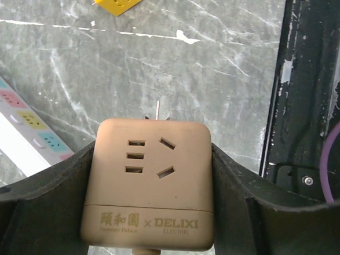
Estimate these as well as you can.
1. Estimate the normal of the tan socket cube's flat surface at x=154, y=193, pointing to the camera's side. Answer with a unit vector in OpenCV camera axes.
[0.03, -0.47, -0.88]
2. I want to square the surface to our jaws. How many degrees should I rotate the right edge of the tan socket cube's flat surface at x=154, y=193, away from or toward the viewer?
turn it 1° toward the viewer
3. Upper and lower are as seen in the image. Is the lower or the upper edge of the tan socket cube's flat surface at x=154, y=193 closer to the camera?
the lower edge
